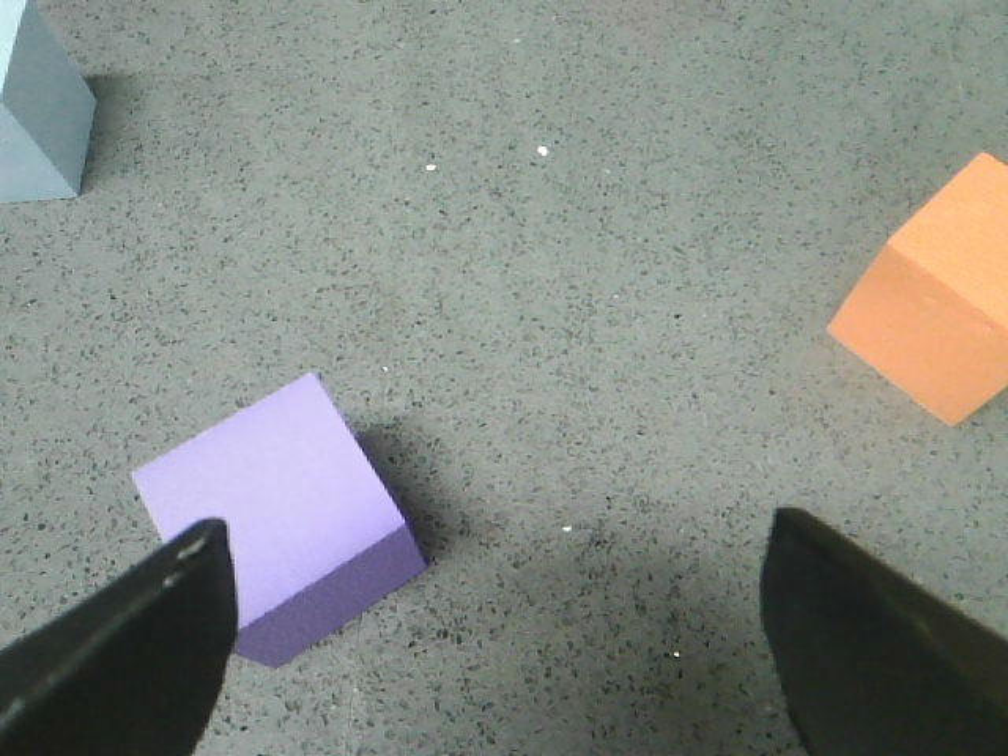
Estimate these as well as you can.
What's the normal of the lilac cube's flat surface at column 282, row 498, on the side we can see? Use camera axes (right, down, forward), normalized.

x=0.00, y=-0.42, z=-0.91

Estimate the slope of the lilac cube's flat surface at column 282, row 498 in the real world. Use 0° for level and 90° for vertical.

1 degree

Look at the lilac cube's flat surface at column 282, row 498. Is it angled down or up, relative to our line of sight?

up

